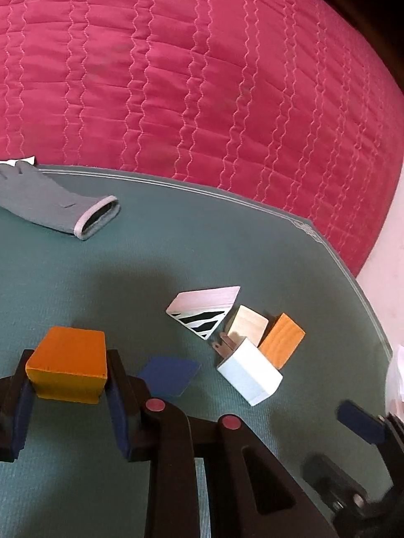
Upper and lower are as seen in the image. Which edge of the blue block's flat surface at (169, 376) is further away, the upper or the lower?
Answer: Upper.
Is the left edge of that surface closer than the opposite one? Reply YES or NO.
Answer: NO
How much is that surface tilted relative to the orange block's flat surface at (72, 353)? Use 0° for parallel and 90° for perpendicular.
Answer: 34 deg.
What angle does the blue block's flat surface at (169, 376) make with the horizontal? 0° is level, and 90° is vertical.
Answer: 39 deg.
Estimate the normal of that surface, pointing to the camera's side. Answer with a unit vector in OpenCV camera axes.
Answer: (-0.25, -0.86, -0.44)
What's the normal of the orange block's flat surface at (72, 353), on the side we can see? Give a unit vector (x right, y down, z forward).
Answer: (0.16, -0.99, -0.04)
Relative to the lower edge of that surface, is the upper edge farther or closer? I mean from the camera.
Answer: Farther.
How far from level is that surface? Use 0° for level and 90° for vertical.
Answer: 36 deg.
